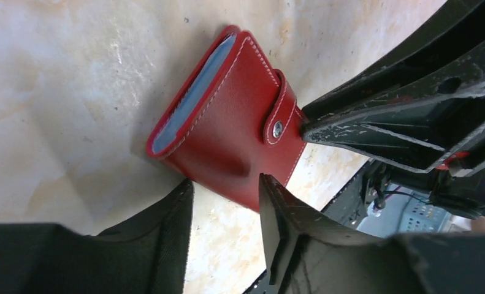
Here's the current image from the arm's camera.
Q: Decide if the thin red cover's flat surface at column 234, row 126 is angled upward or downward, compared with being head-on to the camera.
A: downward
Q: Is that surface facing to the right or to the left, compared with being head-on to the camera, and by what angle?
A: to the right by 44°
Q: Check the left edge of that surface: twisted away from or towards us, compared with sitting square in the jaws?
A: towards us
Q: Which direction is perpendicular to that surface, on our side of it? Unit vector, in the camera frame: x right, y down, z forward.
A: (0.69, 0.32, -0.65)
